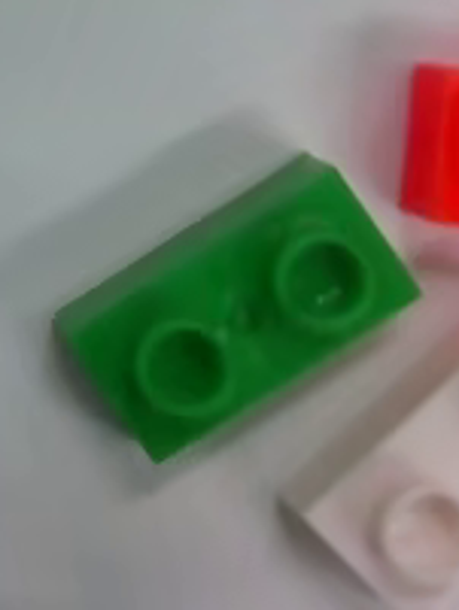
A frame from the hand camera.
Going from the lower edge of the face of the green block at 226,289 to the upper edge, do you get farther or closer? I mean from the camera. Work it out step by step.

Normal (right, down, forward): [0.25, 0.19, -0.95]
Result: Closer

